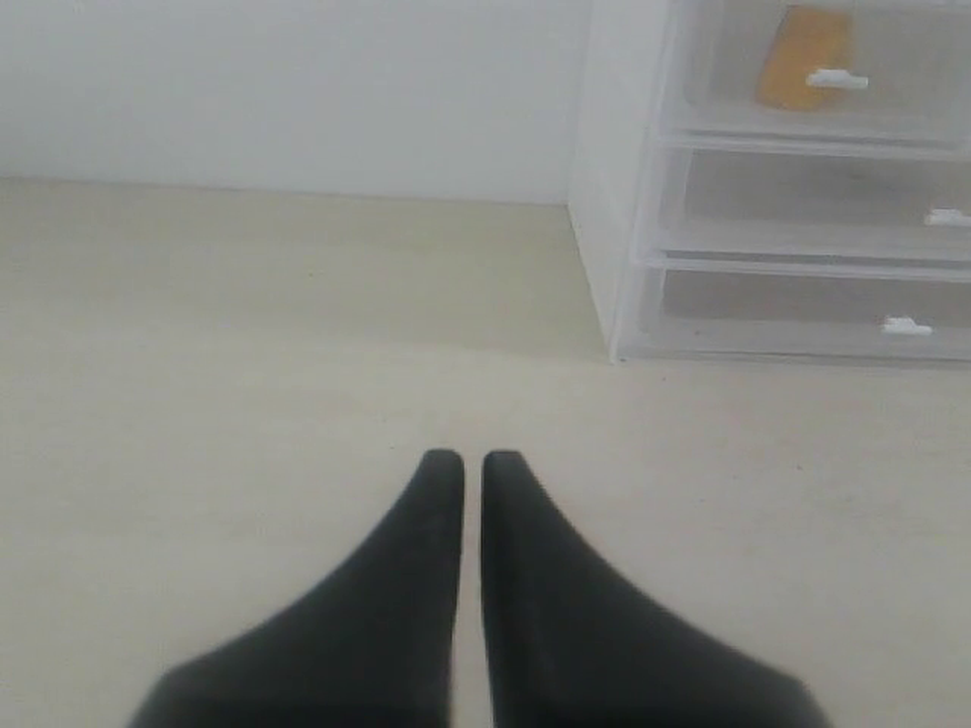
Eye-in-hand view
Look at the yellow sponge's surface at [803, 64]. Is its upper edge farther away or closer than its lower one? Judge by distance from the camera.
closer

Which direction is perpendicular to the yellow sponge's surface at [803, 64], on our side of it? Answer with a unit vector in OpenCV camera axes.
(-0.07, 0.63, -0.78)

